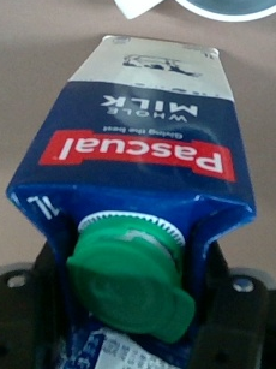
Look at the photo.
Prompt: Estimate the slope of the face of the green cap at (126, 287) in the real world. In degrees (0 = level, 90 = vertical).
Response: 10°

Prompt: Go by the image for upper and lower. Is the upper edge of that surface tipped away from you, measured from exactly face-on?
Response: no

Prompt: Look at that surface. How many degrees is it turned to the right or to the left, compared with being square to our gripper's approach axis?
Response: left by 10°

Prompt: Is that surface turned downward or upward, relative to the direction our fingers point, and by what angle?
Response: down by 14°

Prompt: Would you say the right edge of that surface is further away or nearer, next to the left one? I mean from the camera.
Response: nearer

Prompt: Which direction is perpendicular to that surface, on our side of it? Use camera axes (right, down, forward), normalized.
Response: x=-0.21, y=0.52, z=-0.83

